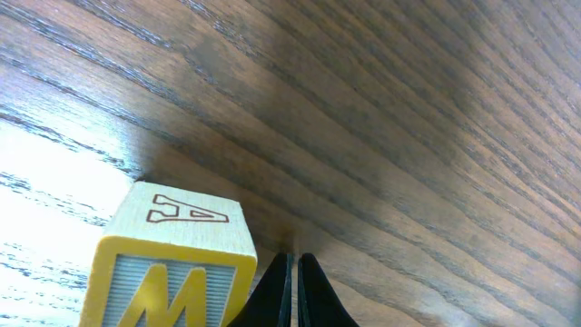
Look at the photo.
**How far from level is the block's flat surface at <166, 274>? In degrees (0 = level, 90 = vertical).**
4°

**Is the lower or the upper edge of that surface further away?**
lower

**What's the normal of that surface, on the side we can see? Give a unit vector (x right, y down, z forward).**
x=0.25, y=0.21, z=-0.95

